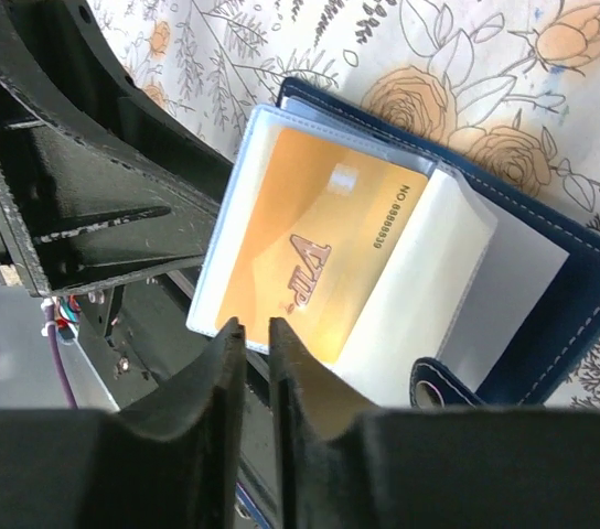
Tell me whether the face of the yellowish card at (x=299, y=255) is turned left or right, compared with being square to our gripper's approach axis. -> right
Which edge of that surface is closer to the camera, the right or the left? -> the left edge
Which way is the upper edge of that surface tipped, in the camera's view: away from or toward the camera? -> toward the camera
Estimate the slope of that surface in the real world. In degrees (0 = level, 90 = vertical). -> 67 degrees
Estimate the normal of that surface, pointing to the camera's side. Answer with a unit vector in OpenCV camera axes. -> (0.40, 0.37, -0.84)
